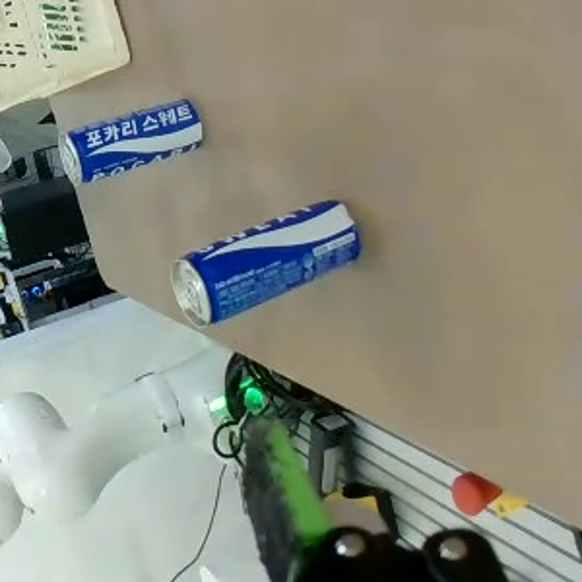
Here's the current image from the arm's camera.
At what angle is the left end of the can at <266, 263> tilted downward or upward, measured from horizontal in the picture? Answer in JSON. {"direction": "down", "degrees": 25}
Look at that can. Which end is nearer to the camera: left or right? Left
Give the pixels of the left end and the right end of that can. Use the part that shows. <178, 303> and <353, 221>
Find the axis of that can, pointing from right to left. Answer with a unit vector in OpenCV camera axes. [-0.80, 0.39, -0.45]
